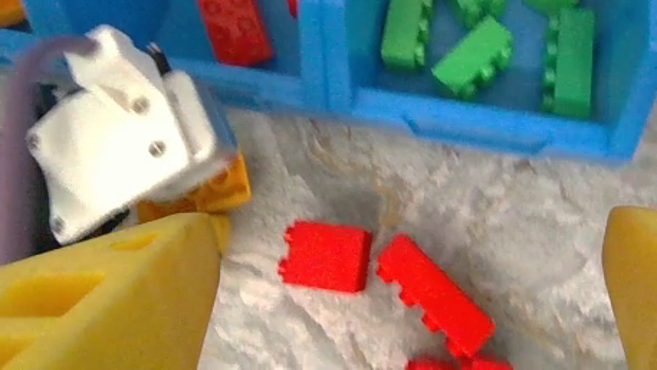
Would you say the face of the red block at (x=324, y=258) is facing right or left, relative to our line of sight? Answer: Left
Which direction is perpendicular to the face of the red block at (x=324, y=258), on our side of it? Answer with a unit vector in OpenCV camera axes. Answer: (-0.22, -0.13, -0.97)
